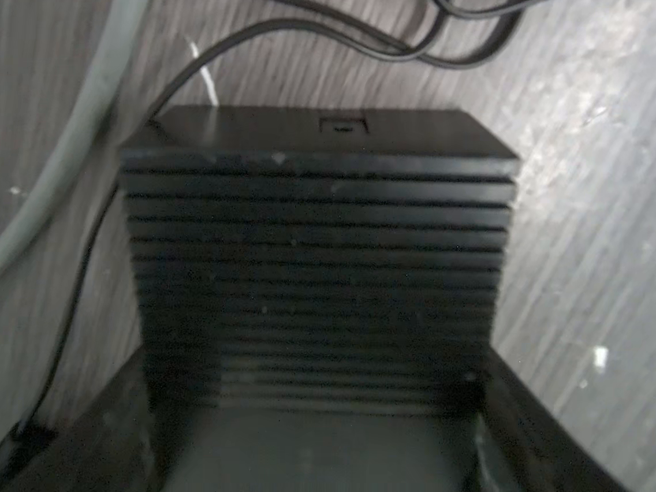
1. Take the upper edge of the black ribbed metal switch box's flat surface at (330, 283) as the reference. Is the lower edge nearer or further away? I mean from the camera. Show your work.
Normal (right, down, forward): [0.01, 0.53, -0.85]
Result: further away
